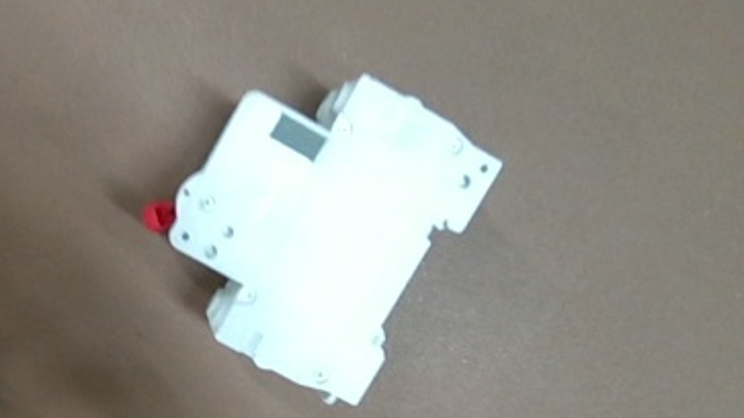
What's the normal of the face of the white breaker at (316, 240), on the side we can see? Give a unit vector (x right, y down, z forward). x=0.24, y=0.02, z=-0.97
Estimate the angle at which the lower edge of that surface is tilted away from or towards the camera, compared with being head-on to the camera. away from the camera by 3 deg
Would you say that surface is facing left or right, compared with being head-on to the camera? right
